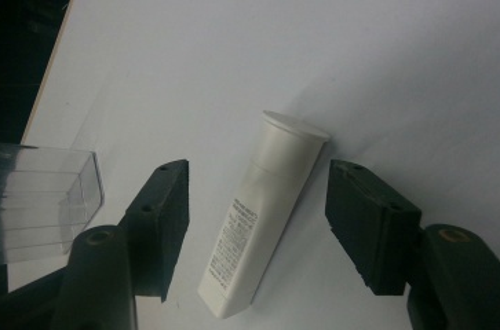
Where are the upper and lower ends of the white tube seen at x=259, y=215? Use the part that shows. x=301, y=120 and x=213, y=315
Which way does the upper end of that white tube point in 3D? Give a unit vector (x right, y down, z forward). x=0.37, y=-0.89, z=-0.25
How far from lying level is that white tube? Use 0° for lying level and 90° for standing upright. 0°
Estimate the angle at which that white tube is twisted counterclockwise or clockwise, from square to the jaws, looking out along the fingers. Clockwise by 21°
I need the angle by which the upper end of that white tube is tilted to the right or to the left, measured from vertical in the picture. To the right by 24°
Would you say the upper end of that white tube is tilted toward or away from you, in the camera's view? Toward me
